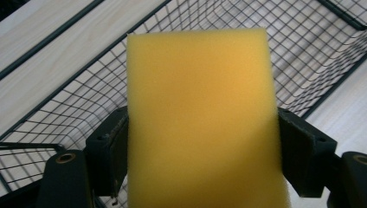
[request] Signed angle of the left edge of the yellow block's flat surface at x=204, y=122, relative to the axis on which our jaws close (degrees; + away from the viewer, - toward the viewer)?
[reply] 0
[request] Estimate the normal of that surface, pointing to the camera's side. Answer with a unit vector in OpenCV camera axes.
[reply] x=0.00, y=-0.12, z=-0.99
